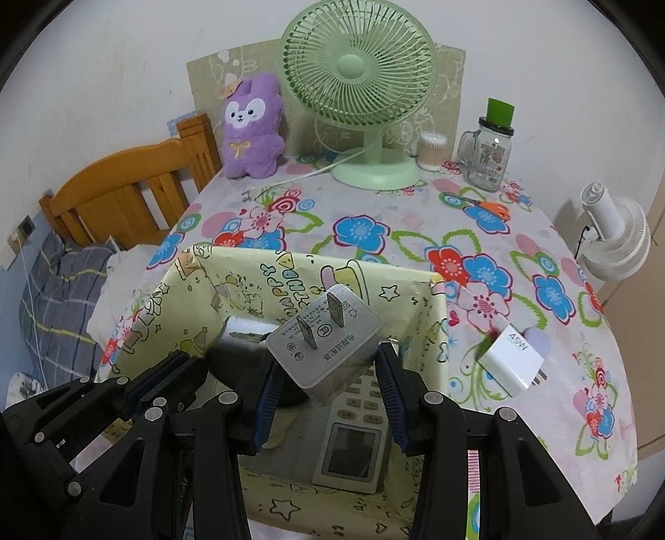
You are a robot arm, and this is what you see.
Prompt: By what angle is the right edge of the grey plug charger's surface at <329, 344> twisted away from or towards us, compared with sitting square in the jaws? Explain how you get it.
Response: Normal (right, down, forward): x=-0.05, y=-0.63, z=-0.77
Line between the fingertips: x=1.00, y=0.00, z=0.01
Result: 3° towards us

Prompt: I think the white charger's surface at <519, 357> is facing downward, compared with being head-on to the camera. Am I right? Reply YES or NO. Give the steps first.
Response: Normal (right, down, forward): x=-0.05, y=-0.67, z=-0.74
Result: NO

